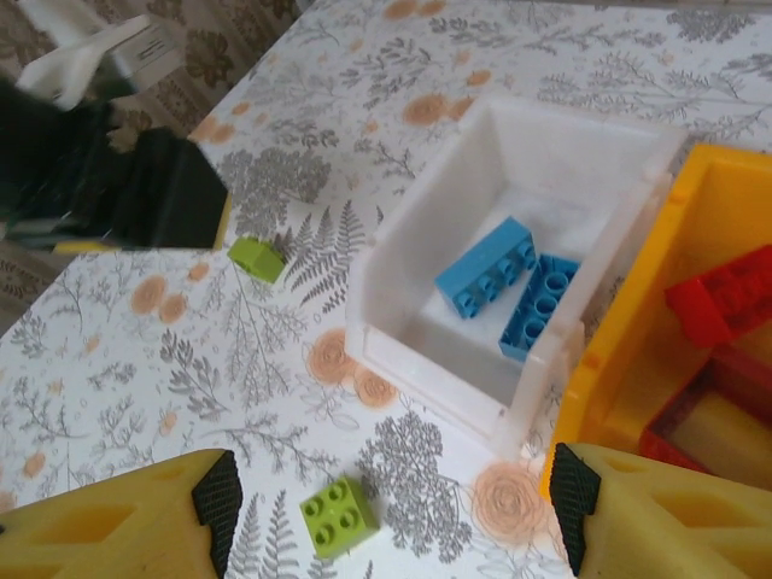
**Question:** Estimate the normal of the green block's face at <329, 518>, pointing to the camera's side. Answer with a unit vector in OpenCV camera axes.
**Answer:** (-0.33, -0.48, -0.81)

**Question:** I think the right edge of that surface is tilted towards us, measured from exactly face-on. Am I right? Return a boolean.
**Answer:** true

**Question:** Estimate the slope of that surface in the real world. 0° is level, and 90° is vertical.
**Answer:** 1°

